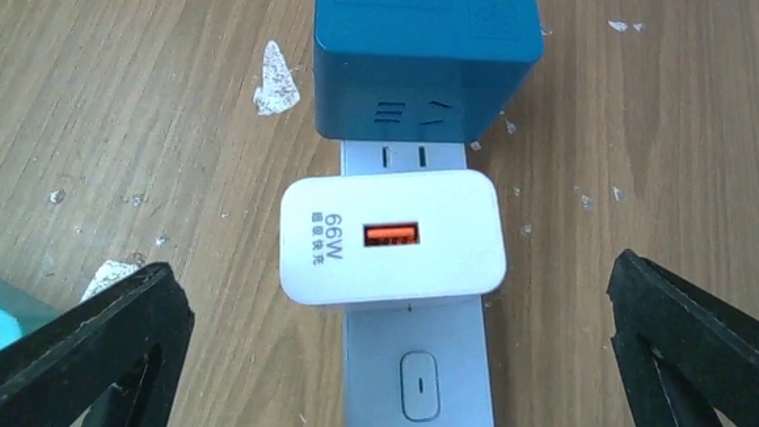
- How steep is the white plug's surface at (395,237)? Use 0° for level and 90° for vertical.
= 4 deg
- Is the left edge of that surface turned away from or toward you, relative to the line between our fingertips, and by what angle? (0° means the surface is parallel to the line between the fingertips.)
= Toward by 3 deg
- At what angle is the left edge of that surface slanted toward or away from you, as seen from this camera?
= Toward by 3 deg
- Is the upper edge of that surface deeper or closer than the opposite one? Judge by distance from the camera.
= Deeper
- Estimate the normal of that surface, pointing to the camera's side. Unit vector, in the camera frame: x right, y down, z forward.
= [0.02, -0.21, -0.98]
